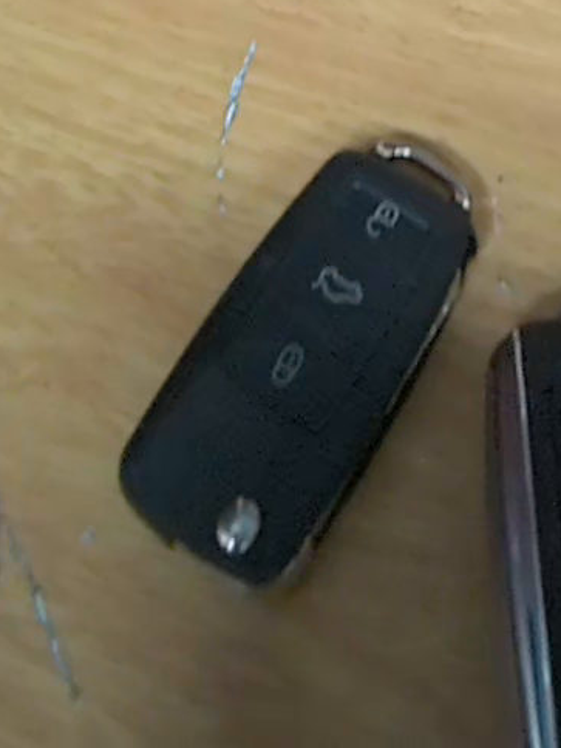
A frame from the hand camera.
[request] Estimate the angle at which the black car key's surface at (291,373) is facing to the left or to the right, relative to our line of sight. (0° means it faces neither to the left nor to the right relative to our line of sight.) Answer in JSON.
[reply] {"direction": "left", "degrees": 6}
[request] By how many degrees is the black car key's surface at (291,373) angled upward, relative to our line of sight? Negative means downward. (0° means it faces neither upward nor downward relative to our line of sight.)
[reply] 18
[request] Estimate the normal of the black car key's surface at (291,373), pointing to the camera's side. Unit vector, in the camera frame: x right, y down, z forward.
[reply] (-0.11, -0.31, -0.94)
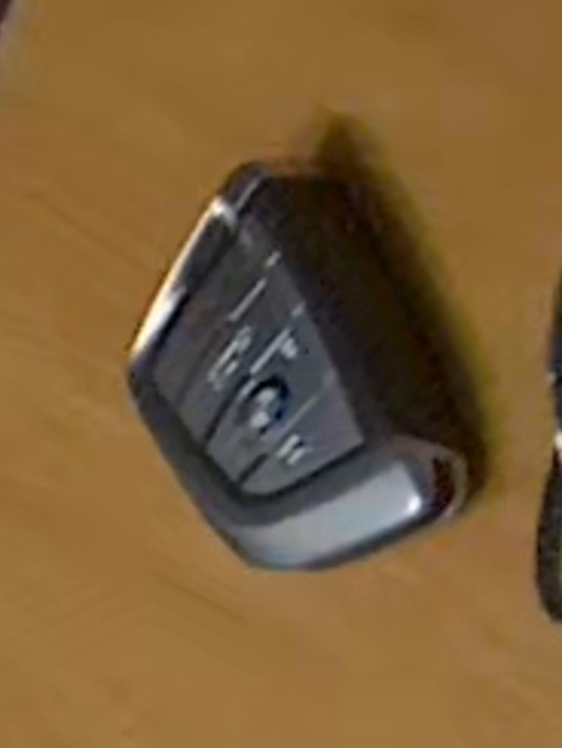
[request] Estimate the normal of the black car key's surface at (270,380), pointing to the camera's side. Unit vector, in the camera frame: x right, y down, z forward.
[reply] (-0.82, -0.10, -0.56)
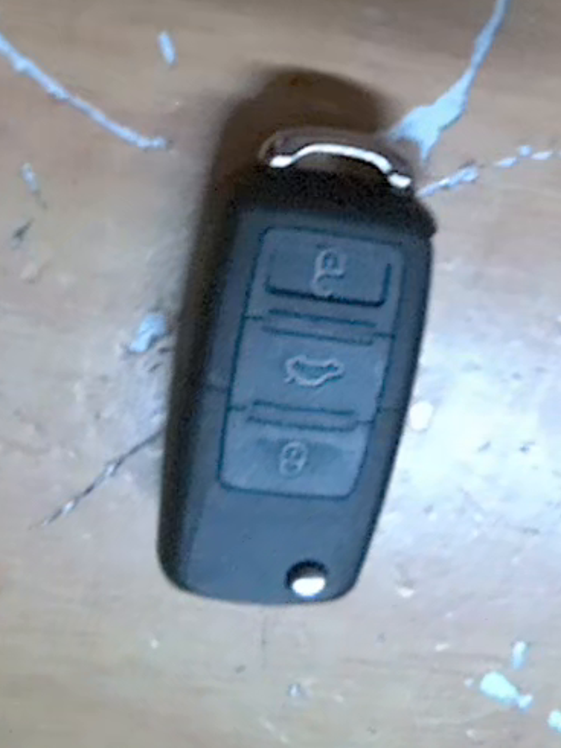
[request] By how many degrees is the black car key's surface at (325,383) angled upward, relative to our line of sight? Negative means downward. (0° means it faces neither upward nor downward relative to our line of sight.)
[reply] -28
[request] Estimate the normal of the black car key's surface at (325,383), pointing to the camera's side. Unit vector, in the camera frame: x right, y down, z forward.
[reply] (0.11, 0.46, -0.88)
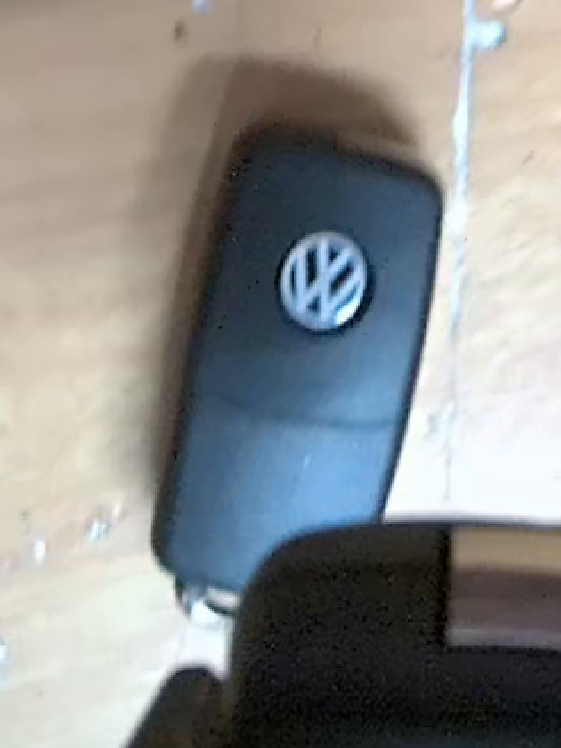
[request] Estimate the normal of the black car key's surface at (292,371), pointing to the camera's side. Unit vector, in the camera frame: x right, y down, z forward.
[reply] (-0.03, 0.31, -0.95)
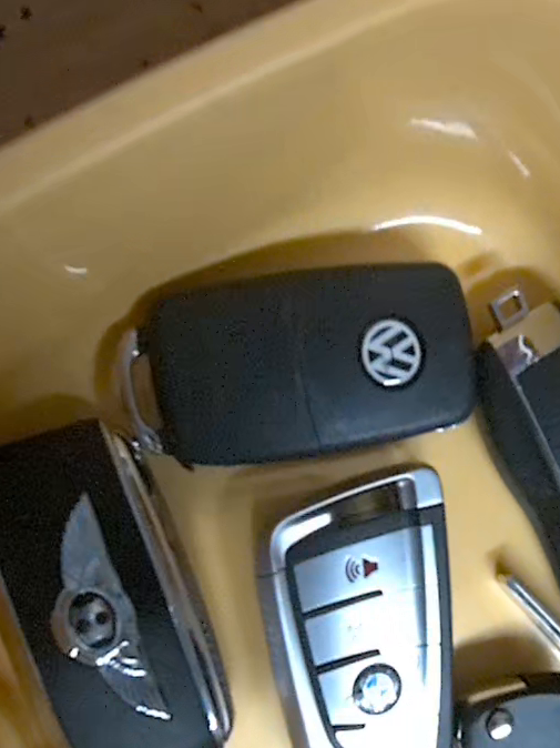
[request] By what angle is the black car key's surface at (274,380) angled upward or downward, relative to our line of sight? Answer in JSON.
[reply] {"direction": "up", "degrees": 4}
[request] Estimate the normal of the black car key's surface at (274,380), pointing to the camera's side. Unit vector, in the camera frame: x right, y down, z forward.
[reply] (0.02, -0.07, -1.00)
